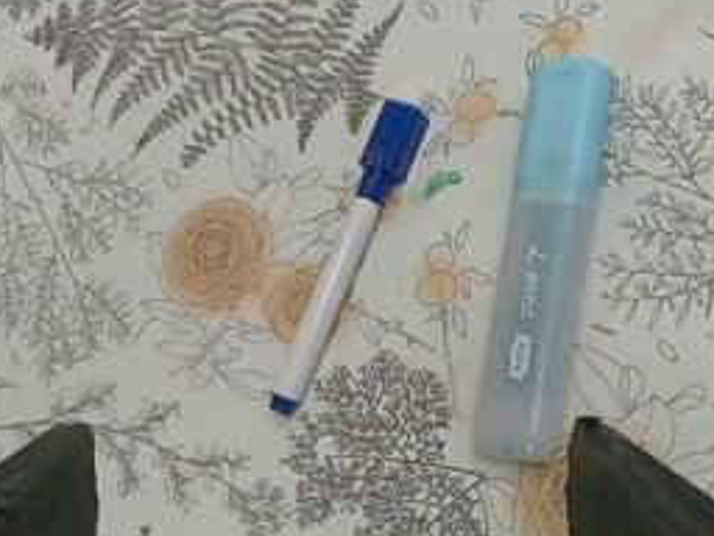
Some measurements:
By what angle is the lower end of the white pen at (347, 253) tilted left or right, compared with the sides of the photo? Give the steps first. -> Ends: lower (279, 415); upper (416, 88)
Result: Left by 23°
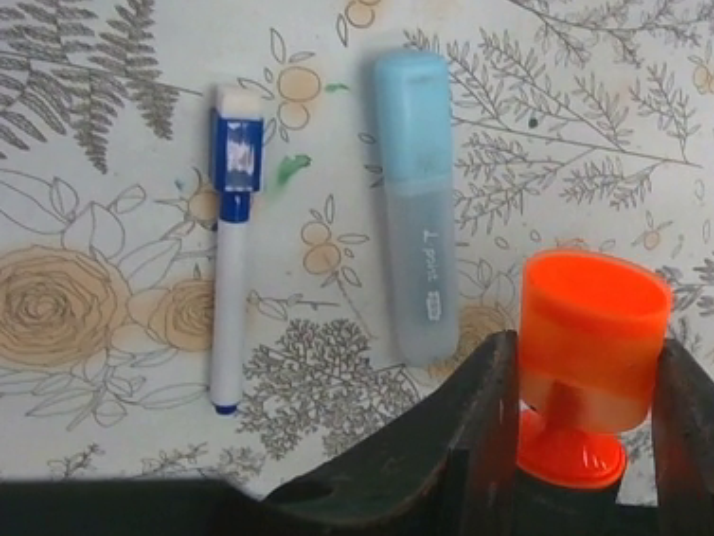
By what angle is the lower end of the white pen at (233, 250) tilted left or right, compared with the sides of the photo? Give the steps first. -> Ends: lower (224, 413); upper (242, 88)
Result: Left by 3°
